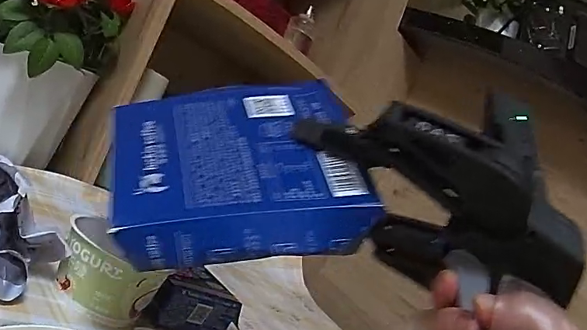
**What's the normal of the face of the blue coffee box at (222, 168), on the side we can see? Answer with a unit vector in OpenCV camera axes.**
x=0.02, y=-0.76, z=-0.65

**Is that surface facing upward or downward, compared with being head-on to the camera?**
Up

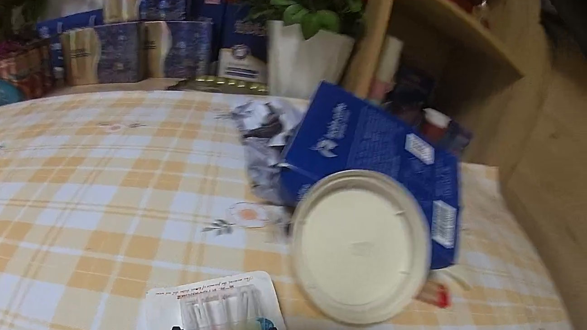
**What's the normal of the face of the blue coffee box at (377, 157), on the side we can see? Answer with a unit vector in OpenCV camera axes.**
x=0.26, y=-0.58, z=-0.77

